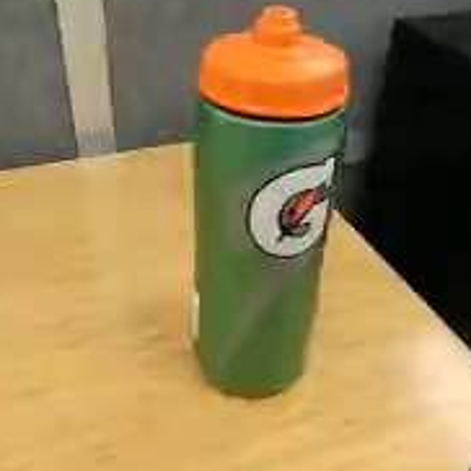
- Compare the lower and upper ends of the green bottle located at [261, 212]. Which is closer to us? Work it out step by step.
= Ends: upper [284, 6]; lower [240, 397]
Axis, lower to upper (right, down, forward): (0.07, -0.83, -0.55)
Result: Upper.
